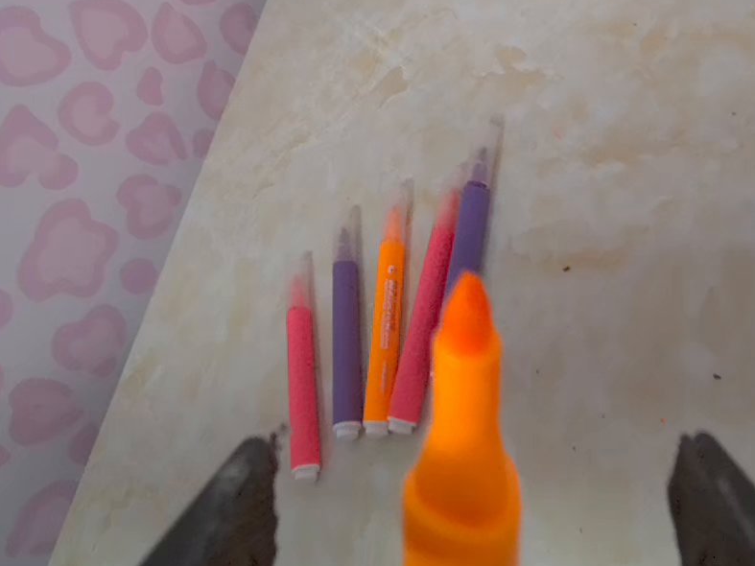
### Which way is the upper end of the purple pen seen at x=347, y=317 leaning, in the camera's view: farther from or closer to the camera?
Farther.

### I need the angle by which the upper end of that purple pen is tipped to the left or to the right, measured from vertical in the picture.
0 degrees.

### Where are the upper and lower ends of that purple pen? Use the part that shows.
x=347, y=206 and x=347, y=439

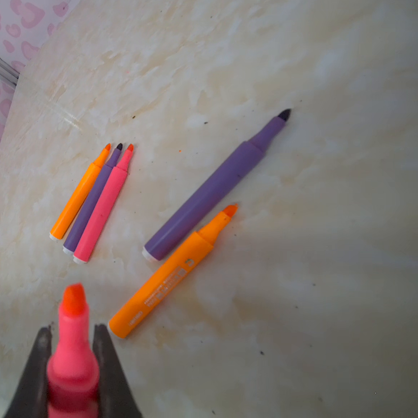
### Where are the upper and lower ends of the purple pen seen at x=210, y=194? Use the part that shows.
x=291, y=110 and x=147, y=259

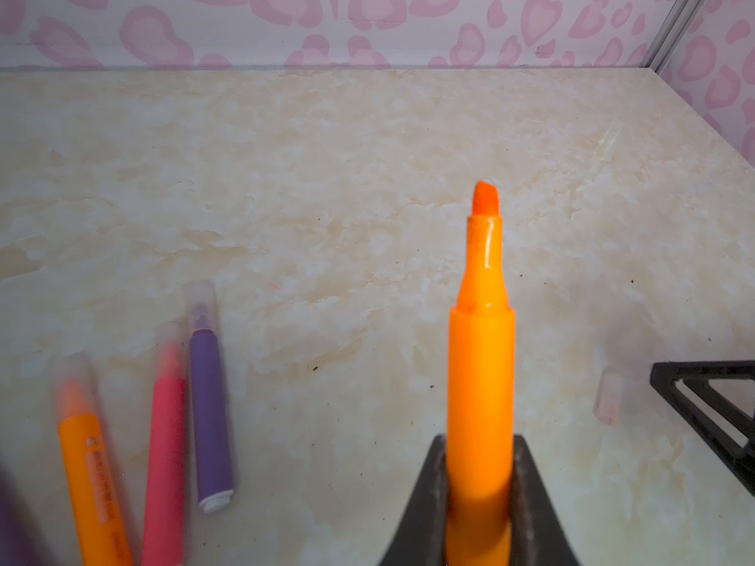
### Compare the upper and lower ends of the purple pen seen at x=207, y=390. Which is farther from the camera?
Upper.

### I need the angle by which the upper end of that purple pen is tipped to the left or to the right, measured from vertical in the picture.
Left by 4 degrees.

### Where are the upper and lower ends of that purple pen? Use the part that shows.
x=199, y=281 and x=215, y=510

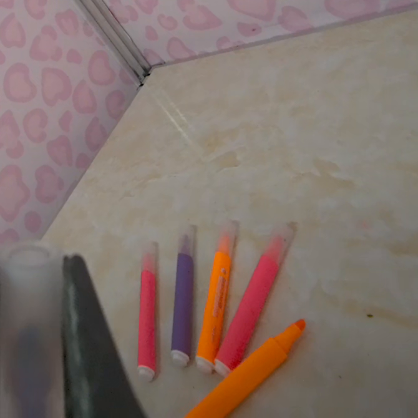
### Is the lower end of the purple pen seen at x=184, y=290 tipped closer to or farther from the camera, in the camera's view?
Closer.

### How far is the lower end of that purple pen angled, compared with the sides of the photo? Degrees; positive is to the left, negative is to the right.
3

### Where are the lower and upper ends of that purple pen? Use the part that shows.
x=180, y=365 and x=187, y=224

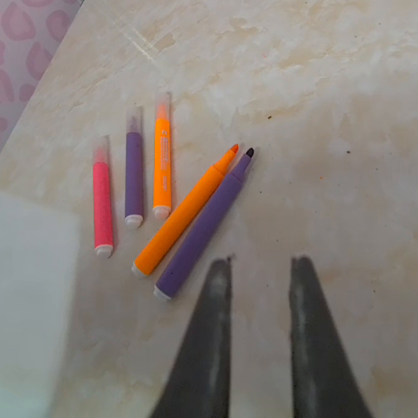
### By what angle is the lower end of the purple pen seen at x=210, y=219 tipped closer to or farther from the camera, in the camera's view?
0 degrees.

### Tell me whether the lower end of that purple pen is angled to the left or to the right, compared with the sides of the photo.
Left.

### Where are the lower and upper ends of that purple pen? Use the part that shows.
x=160, y=299 and x=253, y=149

